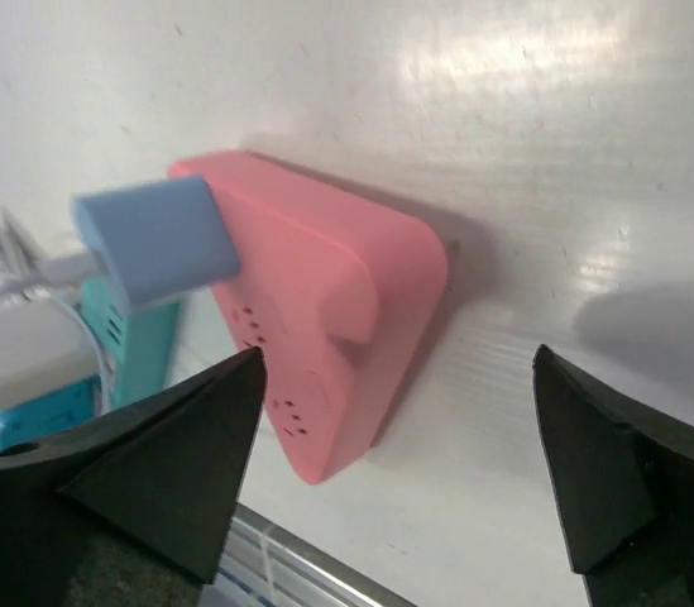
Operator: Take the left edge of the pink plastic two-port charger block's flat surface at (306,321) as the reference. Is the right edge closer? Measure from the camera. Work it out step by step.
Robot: Normal (right, down, forward): (-0.74, 0.35, -0.57)
Result: yes
